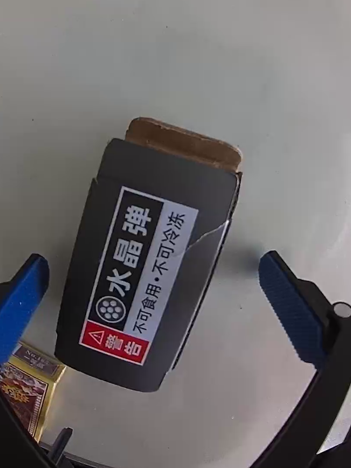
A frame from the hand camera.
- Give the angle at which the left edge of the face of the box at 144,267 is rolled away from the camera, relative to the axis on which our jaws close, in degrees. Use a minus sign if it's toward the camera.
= 4
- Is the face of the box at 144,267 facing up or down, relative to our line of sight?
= Down.
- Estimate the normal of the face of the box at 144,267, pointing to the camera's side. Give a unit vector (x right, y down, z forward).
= [0.00, 0.17, -0.98]
